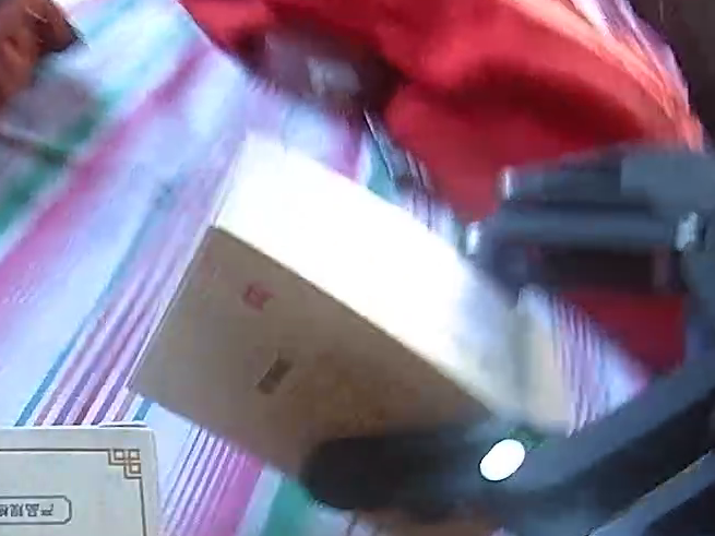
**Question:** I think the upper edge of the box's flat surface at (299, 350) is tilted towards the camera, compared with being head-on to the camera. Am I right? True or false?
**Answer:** True

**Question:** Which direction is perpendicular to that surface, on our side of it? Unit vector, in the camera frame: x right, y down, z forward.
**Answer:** (-0.01, 0.48, -0.88)

